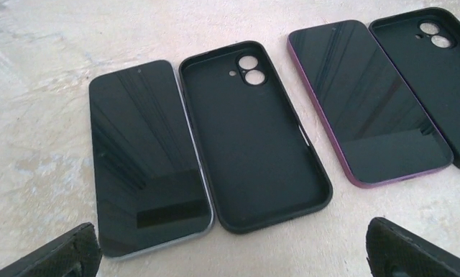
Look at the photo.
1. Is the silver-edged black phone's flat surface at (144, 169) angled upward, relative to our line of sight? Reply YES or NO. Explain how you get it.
Normal (right, down, forward): (-0.04, -0.48, -0.87)
Result: YES
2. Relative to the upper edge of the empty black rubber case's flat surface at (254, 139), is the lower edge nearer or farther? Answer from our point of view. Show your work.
Normal (right, down, forward): (-0.02, -0.50, -0.87)
Result: nearer
